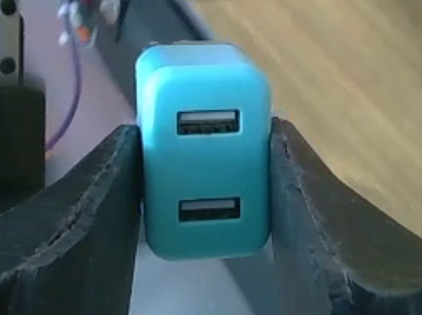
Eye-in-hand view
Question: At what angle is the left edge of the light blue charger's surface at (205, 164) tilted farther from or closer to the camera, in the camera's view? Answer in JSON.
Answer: {"direction": "closer", "degrees": 1}

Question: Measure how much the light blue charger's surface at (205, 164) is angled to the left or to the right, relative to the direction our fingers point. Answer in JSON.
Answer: {"direction": "right", "degrees": 5}

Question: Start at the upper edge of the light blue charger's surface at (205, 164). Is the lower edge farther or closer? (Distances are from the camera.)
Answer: Farther

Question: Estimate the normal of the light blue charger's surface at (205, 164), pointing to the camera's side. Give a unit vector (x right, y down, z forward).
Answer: (0.03, 0.27, -0.96)

